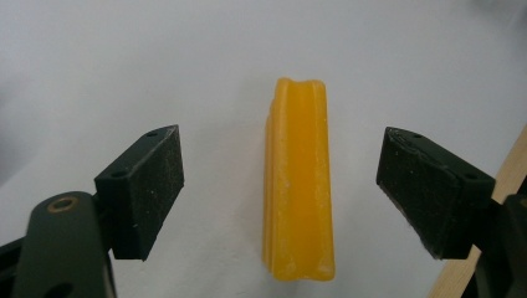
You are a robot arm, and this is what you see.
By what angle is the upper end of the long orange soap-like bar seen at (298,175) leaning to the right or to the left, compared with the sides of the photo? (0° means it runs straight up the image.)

2 degrees left.

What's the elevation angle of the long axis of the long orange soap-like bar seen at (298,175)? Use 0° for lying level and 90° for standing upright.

5 degrees.

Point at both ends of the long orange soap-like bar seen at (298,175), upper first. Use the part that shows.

(294,77) and (303,280)

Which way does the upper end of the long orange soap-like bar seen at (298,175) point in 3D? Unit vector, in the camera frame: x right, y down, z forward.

(-0.02, -0.98, 0.19)

